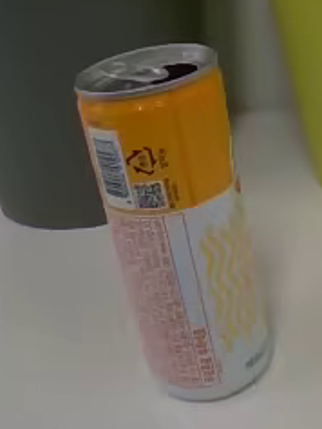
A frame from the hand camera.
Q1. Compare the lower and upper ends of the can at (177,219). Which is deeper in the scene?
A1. lower

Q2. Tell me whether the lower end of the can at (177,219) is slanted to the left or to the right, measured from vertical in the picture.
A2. right

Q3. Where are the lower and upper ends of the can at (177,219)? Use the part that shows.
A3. (219,398) and (137,50)

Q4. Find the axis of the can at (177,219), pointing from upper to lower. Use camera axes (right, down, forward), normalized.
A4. (0.22, 0.86, 0.46)

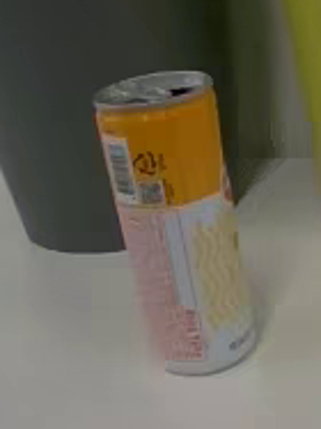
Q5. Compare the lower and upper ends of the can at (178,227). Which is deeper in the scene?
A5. lower

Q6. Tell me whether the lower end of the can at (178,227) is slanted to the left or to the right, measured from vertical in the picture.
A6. right

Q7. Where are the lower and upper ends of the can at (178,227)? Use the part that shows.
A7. (214,372) and (140,76)

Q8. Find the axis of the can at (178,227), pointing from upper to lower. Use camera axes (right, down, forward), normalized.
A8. (0.23, 0.91, 0.35)

